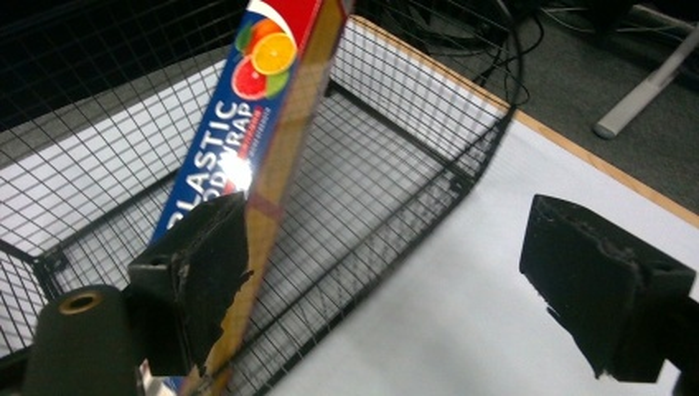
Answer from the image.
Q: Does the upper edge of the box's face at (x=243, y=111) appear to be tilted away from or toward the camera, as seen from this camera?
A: away
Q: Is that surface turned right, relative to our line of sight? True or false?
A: false
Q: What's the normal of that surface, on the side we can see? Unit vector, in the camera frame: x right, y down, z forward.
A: [-0.14, -0.27, -0.95]
